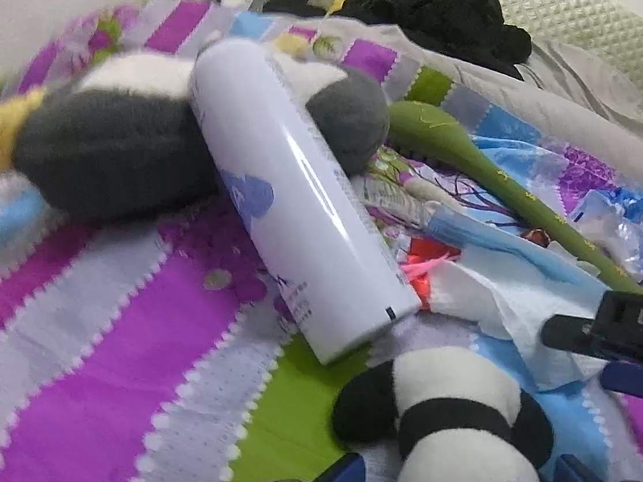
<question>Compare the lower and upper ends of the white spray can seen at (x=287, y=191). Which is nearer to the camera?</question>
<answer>The lower end.</answer>
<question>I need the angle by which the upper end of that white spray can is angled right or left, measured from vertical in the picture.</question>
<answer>29° left.</answer>
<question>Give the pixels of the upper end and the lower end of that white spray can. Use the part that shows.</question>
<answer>(x=210, y=45) and (x=373, y=337)</answer>
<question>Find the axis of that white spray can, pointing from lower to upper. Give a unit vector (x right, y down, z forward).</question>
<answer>(-0.49, -0.81, 0.32)</answer>
